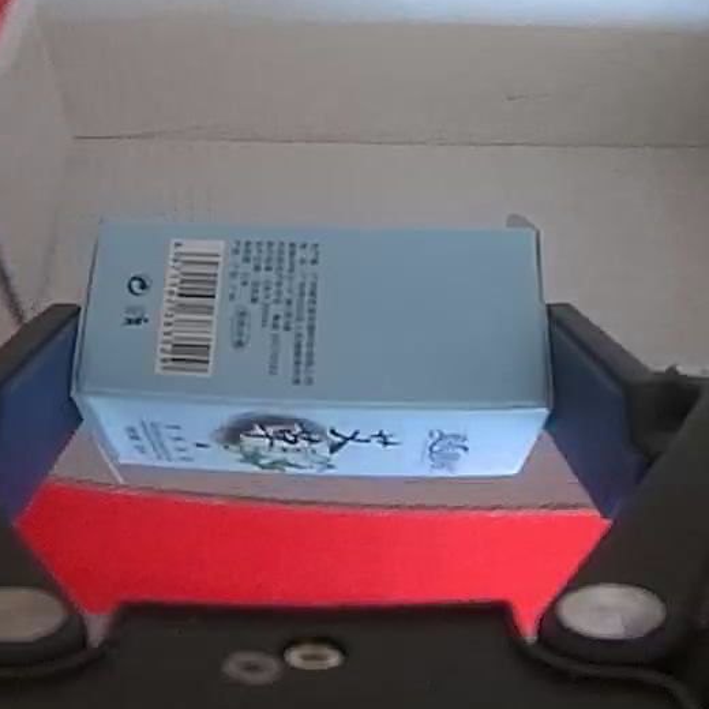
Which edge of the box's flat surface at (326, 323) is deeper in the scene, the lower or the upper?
upper
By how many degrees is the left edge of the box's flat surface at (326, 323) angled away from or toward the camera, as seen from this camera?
away by 2 degrees
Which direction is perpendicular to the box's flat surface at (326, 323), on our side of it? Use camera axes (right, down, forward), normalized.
x=0.00, y=-0.35, z=-0.94
